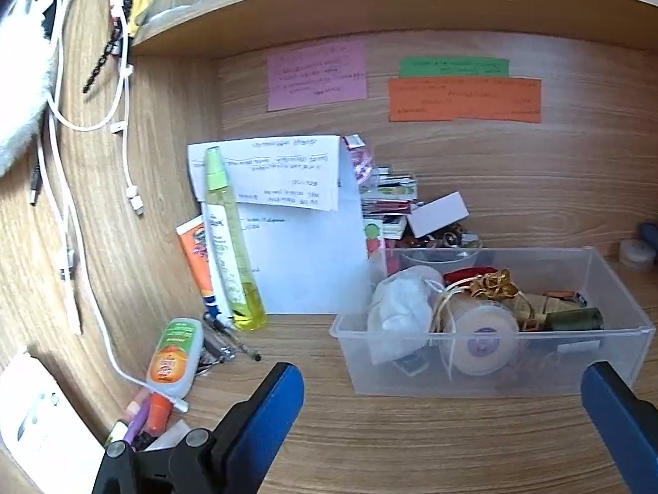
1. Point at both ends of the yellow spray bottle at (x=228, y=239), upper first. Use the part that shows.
(x=212, y=146) and (x=254, y=329)
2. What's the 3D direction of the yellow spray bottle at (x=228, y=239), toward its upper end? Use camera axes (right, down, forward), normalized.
(-0.16, -0.94, -0.31)
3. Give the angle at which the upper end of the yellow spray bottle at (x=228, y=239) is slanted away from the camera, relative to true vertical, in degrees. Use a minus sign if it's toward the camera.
3
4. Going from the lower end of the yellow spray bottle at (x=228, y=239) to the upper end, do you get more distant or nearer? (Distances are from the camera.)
Nearer
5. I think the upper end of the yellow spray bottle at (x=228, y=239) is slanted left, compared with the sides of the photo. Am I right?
Yes
